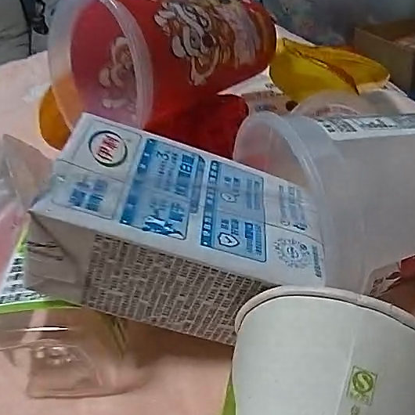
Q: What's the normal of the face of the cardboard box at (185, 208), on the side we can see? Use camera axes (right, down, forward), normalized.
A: (0.31, -0.73, -0.61)
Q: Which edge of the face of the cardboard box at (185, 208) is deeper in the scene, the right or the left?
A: Right.
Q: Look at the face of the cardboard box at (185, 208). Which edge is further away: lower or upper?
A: Upper.
